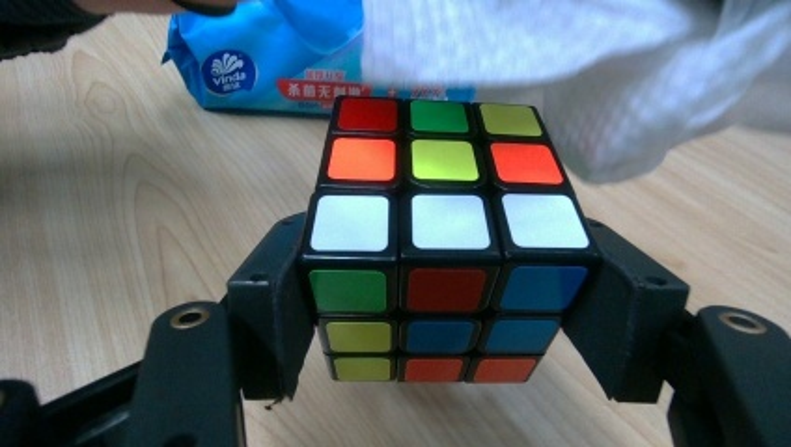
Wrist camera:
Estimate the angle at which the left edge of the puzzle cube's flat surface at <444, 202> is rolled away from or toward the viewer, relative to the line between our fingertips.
1 degree toward

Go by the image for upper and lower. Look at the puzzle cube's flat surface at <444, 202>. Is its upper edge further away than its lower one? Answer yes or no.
yes

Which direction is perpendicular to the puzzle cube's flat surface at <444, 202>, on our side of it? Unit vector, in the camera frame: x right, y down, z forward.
[0.03, -0.58, -0.81]

